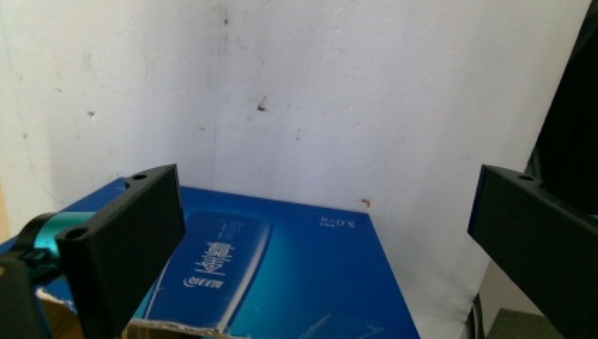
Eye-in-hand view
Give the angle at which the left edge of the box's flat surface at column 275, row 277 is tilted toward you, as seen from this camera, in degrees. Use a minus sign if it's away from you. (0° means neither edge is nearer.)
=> 10
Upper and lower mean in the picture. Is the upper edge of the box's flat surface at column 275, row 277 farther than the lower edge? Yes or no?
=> yes
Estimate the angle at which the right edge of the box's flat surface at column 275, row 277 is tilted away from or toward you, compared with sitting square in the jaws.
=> 8 degrees away
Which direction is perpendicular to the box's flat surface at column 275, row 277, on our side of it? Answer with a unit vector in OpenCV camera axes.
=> [0.15, -0.93, -0.32]
